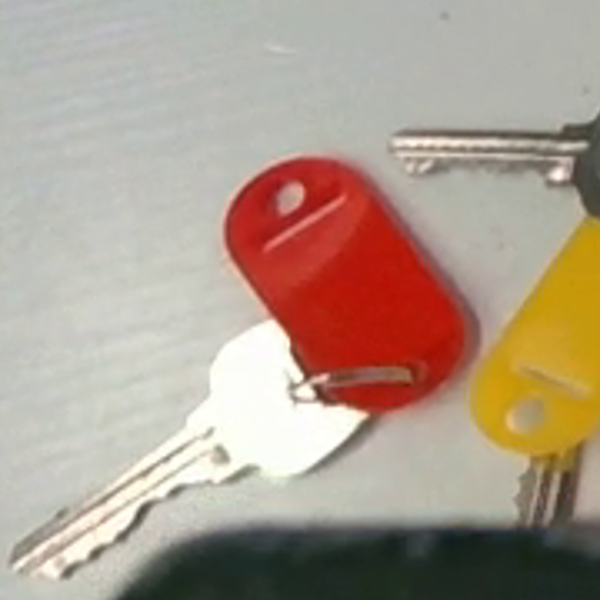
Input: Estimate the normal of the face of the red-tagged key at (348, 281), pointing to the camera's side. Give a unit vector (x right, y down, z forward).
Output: (-0.37, -0.32, -0.87)
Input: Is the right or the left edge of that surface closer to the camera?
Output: Right.
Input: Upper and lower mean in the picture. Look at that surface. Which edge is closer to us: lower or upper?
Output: Lower.
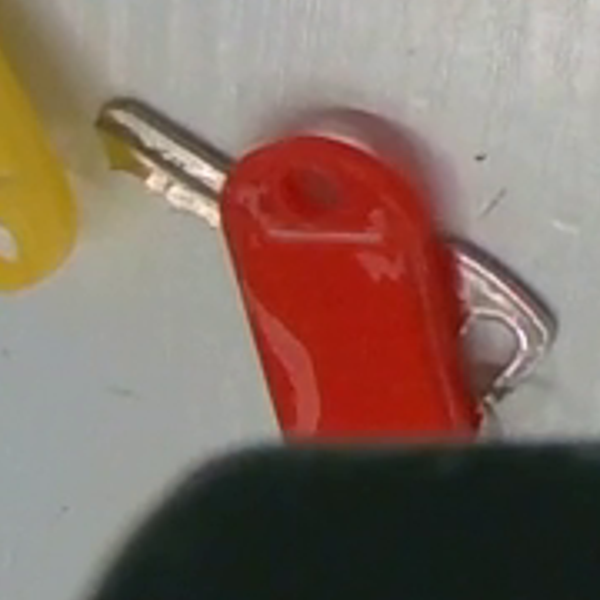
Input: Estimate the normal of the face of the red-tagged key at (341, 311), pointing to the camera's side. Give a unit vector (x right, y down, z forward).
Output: (-0.52, 0.47, -0.72)
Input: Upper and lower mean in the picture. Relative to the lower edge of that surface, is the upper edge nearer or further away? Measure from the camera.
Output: Nearer.
